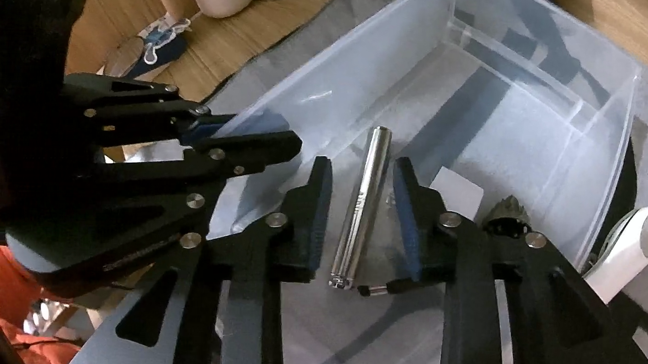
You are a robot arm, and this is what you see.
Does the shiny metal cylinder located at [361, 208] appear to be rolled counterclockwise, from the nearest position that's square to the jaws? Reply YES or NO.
NO

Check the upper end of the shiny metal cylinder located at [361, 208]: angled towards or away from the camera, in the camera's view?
away

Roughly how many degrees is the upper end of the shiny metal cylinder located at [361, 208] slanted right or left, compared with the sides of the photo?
right by 16 degrees

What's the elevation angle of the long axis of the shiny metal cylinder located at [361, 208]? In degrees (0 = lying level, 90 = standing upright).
3 degrees

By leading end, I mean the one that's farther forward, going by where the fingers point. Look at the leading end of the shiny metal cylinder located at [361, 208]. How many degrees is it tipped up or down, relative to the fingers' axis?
up by 44 degrees

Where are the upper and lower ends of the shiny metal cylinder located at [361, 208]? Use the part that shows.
[383, 127] and [338, 288]

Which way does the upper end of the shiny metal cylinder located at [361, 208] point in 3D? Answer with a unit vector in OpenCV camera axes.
[0.30, -0.93, 0.21]

